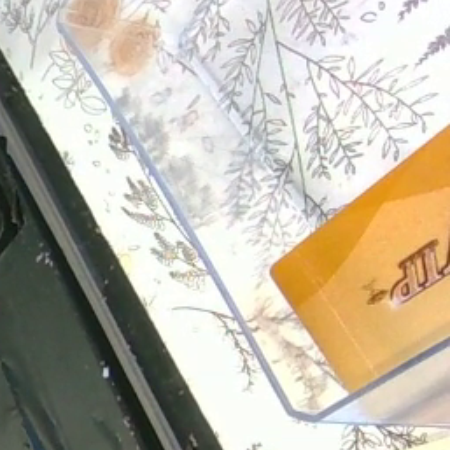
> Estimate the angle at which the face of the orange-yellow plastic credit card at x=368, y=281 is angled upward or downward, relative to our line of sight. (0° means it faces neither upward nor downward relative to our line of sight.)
Upward by 8 deg.
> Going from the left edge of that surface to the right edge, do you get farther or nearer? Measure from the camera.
Nearer.
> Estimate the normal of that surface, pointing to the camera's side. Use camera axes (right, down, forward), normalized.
x=-0.68, y=-0.15, z=-0.72
